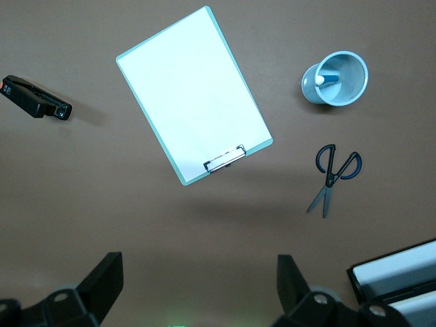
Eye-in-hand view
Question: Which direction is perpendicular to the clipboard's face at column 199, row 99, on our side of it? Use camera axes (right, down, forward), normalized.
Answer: (-0.06, 0.17, -0.98)

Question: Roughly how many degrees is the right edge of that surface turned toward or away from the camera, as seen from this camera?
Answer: Toward by 8 deg.

